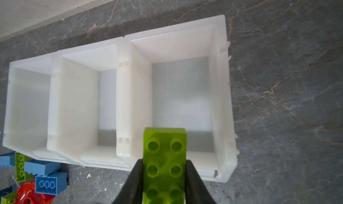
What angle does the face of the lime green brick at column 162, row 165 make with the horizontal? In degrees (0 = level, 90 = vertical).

15 degrees.

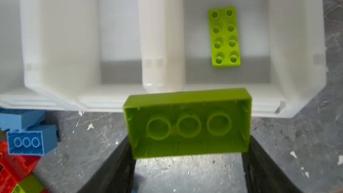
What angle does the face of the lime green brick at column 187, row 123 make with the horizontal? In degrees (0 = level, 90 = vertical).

14 degrees.

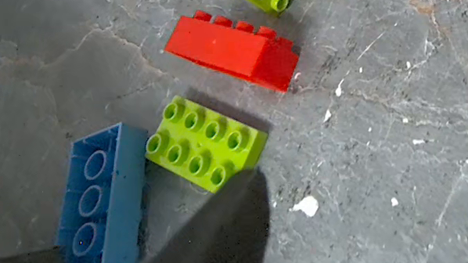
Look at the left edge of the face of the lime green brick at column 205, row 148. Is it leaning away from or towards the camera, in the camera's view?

Away from the camera.

